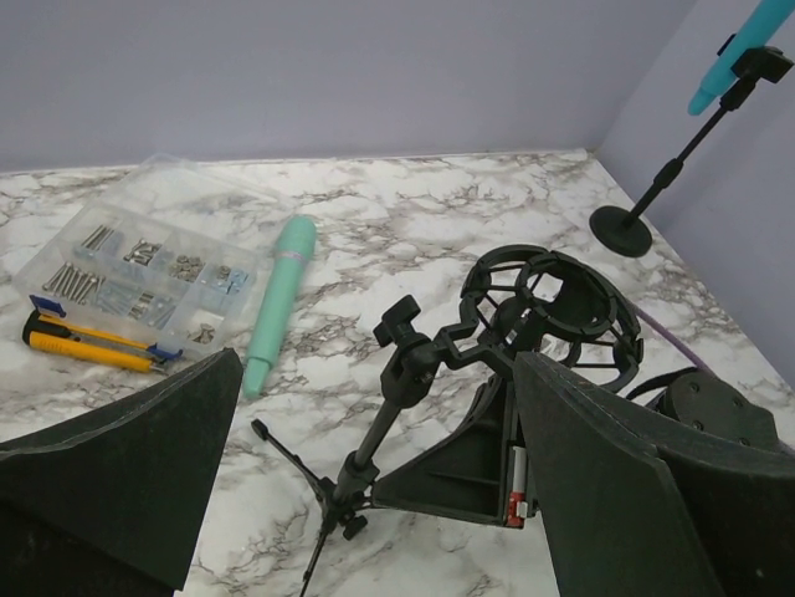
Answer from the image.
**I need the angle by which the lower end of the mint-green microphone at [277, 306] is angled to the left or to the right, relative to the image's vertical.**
to the left by 17 deg

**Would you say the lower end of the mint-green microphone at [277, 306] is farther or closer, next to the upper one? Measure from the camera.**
closer

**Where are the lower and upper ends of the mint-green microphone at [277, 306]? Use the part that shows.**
[250, 398] and [304, 216]

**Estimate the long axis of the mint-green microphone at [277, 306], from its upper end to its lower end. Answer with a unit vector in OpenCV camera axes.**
[-0.11, 0.81, -0.58]

